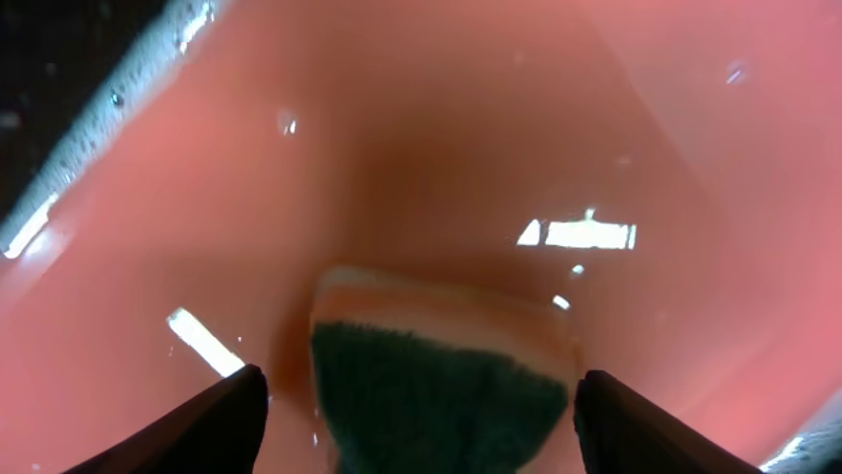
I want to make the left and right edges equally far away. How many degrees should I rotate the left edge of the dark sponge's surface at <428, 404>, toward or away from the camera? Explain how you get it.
Normal (right, down, forward): [-0.08, 0.07, -0.99]
Result: turn it toward the camera by 4 degrees
